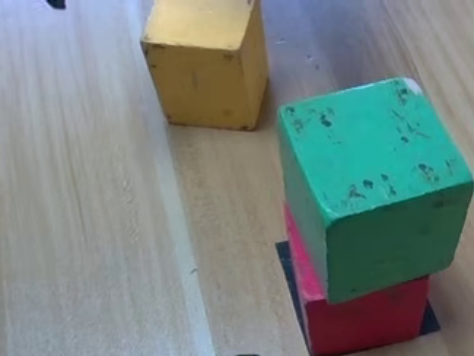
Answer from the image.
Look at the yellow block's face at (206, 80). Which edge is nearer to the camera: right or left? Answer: the right edge
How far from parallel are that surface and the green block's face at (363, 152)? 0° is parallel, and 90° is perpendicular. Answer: 86 degrees
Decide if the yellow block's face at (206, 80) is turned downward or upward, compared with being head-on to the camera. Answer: downward
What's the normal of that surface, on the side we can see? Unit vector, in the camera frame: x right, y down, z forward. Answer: (-0.20, 0.70, -0.69)
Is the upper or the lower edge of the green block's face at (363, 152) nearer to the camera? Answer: the lower edge
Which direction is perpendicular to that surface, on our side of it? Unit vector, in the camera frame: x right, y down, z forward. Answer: (-0.15, -0.67, -0.73)
